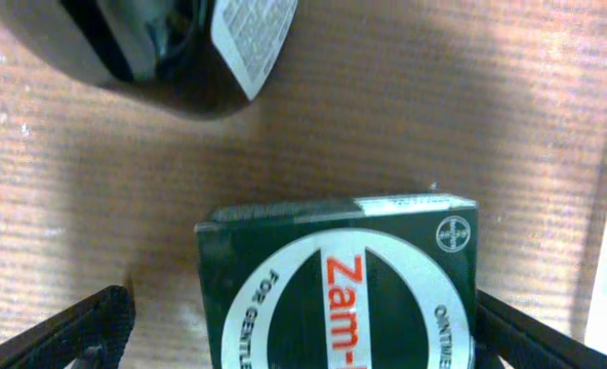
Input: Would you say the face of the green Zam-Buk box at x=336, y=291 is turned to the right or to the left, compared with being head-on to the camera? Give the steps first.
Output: Normal (right, down, forward): x=0.09, y=0.06, z=-0.99
Result: To the right
